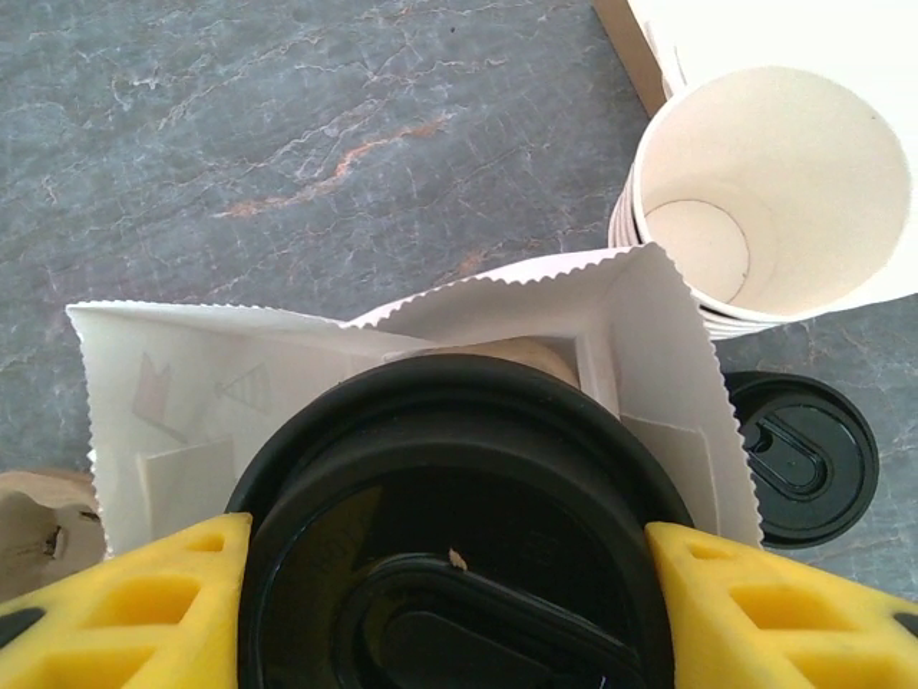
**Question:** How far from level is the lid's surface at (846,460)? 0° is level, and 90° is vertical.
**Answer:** 7 degrees

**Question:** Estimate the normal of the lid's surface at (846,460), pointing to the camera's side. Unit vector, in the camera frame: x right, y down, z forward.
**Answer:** x=-0.24, y=-0.06, z=-0.97

